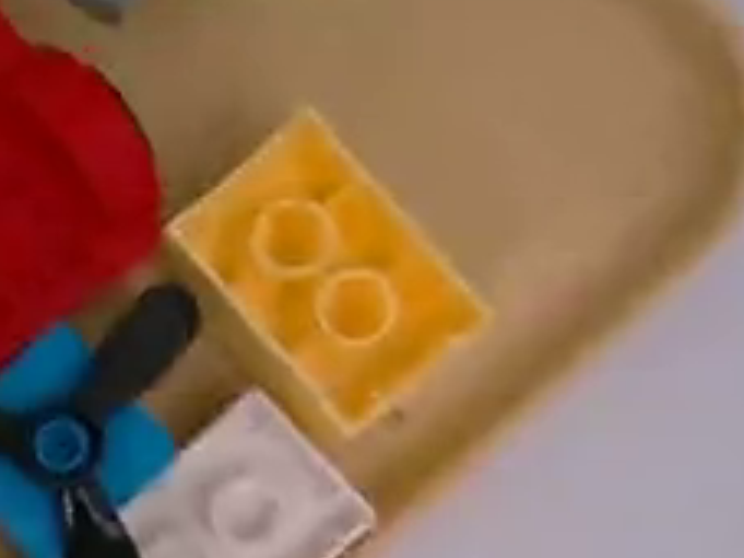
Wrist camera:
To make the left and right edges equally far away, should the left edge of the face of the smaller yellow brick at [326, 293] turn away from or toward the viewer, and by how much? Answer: turn it 17 degrees away from the viewer
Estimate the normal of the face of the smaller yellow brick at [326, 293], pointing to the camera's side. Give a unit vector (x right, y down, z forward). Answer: x=0.32, y=-0.17, z=-0.93
